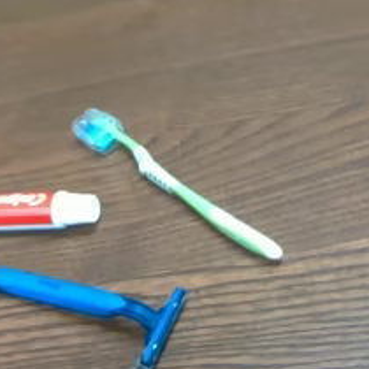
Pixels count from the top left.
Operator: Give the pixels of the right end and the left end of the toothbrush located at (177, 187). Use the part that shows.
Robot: (278, 263) and (81, 113)
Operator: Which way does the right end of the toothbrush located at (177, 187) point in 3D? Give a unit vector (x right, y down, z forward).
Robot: [0.60, 0.45, -0.66]
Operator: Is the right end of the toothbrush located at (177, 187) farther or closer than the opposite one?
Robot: closer
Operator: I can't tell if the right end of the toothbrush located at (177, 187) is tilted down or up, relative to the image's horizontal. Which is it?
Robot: down
